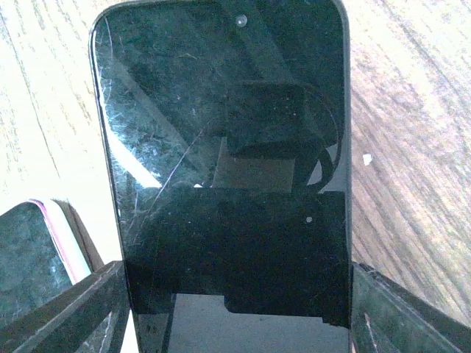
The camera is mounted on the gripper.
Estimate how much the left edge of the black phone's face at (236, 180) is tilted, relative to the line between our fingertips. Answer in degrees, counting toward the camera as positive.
-3
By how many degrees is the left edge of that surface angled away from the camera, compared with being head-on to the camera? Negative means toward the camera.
3
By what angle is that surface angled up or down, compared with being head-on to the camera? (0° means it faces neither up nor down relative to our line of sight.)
10° down
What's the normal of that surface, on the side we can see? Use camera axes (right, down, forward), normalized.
(-0.06, 0.16, -0.98)
